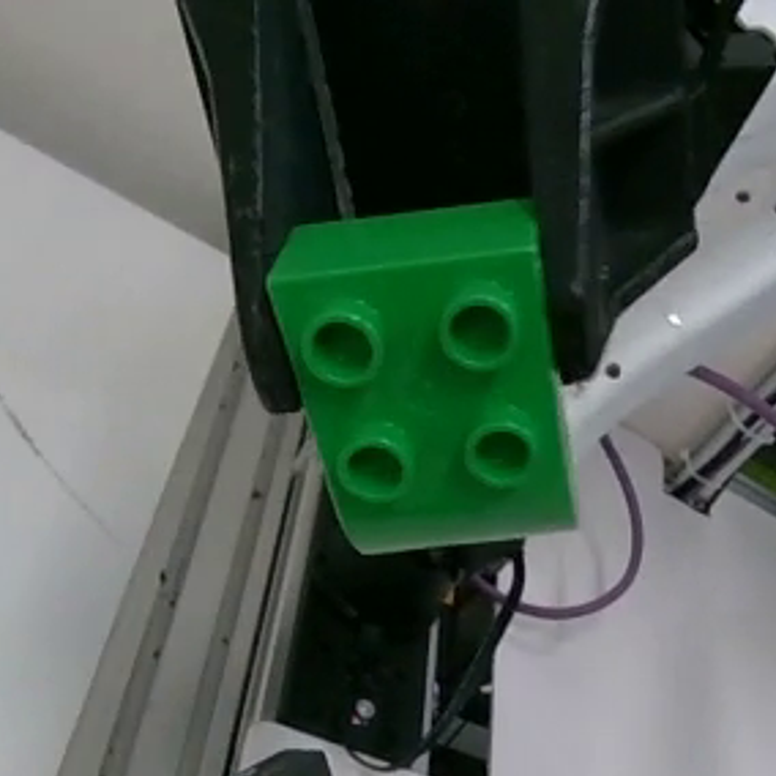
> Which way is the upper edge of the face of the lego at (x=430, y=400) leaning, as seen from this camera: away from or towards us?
Towards
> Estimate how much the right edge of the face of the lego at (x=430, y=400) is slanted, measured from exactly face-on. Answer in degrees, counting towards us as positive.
7
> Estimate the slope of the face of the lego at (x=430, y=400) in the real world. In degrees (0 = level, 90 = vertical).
82 deg
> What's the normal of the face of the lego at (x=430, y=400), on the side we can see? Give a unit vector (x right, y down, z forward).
x=-0.14, y=0.39, z=-0.91
